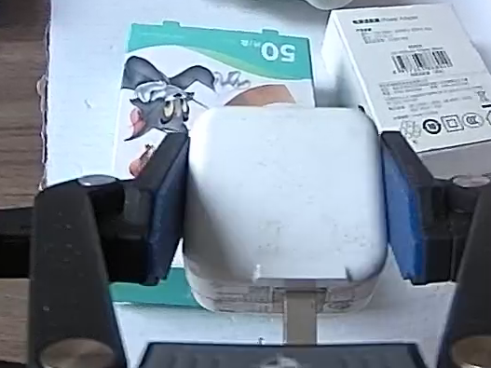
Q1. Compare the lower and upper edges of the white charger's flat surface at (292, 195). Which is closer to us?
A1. Lower

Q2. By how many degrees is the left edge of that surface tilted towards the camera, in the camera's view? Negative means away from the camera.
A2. 0

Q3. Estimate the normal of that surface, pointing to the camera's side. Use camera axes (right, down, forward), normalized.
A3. (-0.05, -0.45, -0.89)

